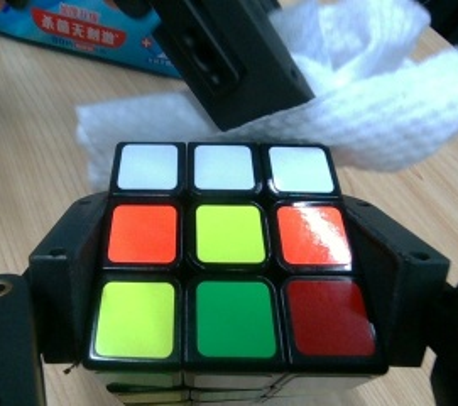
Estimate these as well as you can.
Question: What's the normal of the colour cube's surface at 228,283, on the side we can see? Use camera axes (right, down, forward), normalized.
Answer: (0.10, -0.58, -0.81)

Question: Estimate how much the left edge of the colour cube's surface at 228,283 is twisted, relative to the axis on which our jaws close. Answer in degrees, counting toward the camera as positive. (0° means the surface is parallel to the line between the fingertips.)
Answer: -1

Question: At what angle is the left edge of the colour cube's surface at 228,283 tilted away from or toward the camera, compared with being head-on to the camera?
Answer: toward by 6°

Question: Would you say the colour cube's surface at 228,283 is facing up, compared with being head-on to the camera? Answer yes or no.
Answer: yes

